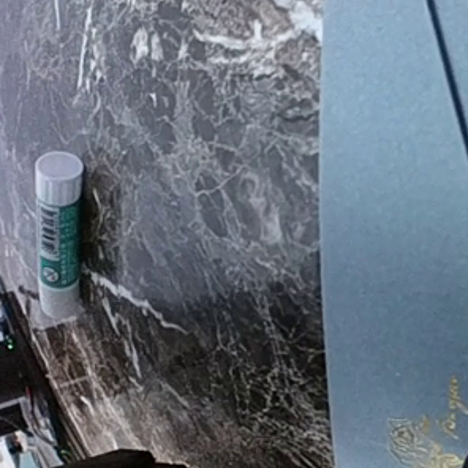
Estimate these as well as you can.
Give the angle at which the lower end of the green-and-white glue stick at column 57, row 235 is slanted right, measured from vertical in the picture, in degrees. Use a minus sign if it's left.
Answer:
1
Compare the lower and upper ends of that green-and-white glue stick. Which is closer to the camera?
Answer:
upper
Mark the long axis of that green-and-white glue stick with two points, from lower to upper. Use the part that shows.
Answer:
column 62, row 318 and column 58, row 152
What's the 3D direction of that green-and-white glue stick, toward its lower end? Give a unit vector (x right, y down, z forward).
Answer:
(-0.17, 0.80, 0.58)
